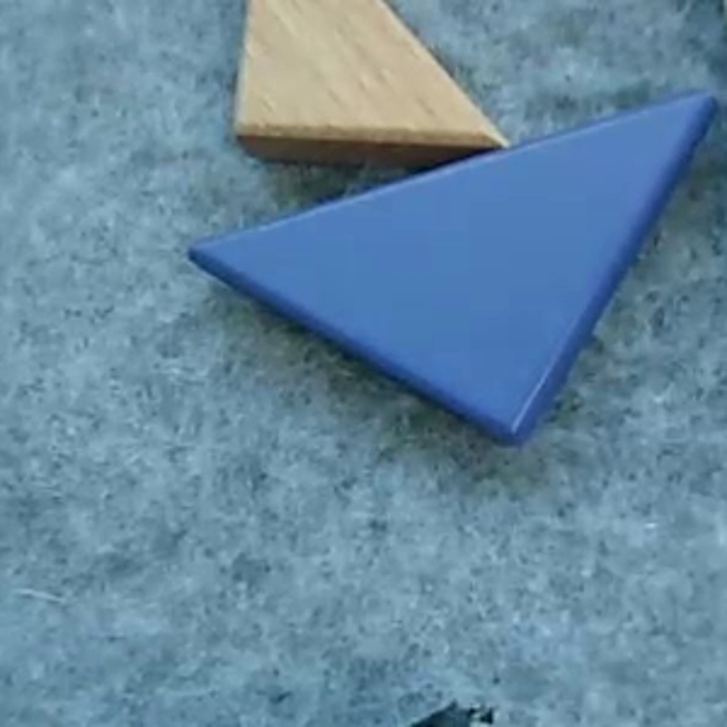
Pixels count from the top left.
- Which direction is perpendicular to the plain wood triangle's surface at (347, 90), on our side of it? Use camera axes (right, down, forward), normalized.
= (-0.21, -0.26, -0.94)
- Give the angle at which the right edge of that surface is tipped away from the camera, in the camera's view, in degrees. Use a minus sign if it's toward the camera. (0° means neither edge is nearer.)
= -14
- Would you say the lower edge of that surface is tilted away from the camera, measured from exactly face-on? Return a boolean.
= false
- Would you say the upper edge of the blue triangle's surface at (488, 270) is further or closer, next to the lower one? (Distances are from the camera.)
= further
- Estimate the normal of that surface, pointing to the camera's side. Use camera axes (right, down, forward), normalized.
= (-0.23, -0.25, -0.94)
